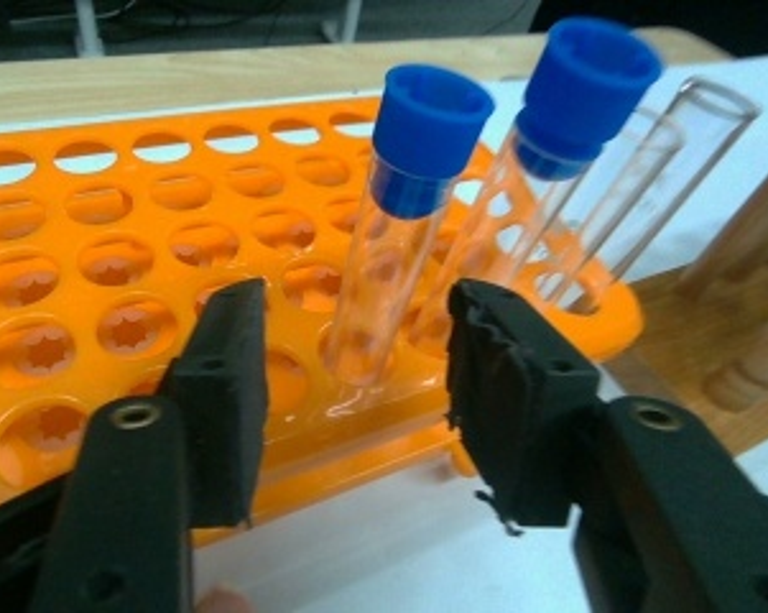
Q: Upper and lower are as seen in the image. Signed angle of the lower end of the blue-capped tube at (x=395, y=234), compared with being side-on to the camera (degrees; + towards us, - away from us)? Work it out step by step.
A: Ends: lower (x=351, y=385); upper (x=444, y=69)
Axis, upper to lower (right, down, forward): [-0.21, 0.66, 0.72]
Result: -43
